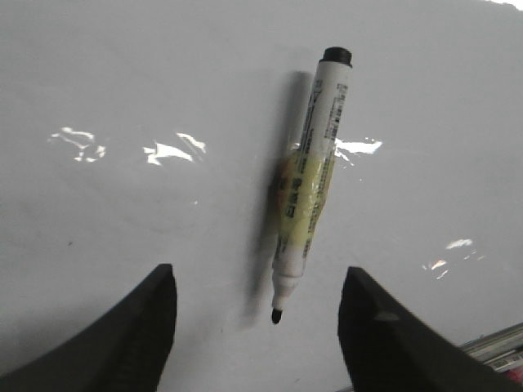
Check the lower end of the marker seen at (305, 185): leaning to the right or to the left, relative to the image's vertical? Left
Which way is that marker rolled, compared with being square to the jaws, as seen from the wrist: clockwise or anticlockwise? Clockwise
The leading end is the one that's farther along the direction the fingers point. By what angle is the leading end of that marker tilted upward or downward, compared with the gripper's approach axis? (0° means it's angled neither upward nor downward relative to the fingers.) 74° up
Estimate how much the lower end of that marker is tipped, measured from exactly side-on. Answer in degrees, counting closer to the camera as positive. -4
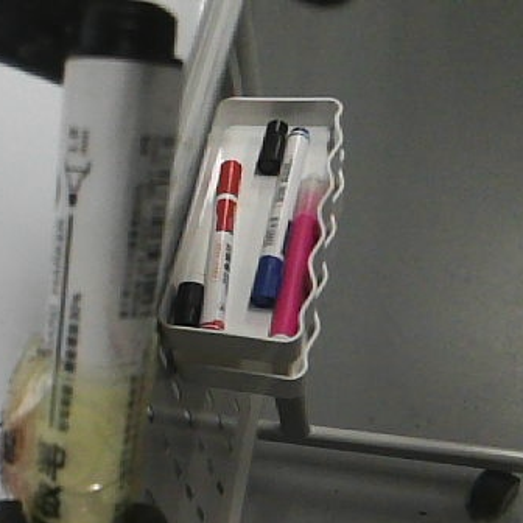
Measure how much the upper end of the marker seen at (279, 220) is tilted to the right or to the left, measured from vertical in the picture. 13° right
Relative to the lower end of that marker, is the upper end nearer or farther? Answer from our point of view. Farther
